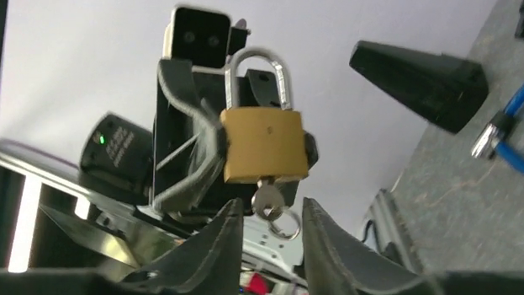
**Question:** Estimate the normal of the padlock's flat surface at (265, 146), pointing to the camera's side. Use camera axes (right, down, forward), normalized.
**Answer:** (0.31, -0.30, -0.90)

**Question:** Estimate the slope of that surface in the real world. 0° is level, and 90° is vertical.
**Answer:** 78 degrees.

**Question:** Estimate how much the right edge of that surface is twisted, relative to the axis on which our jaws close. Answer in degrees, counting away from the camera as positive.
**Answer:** 20

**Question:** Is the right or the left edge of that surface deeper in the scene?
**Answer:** Right.

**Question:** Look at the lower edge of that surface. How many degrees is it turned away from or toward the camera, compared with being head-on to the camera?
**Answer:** 19 degrees toward.

